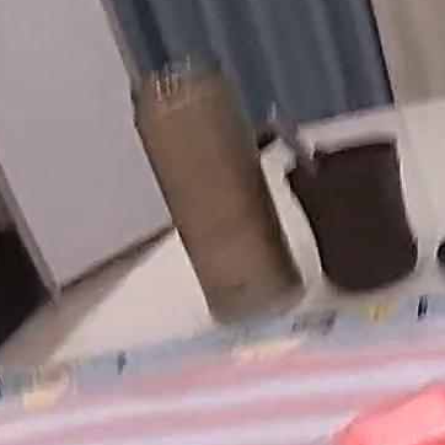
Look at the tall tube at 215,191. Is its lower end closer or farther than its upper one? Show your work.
Ends: lower 260,319; upper 174,64
Axis, upper to lower (right, down, forward): x=0.33, y=0.91, z=0.26
Result: Farther.
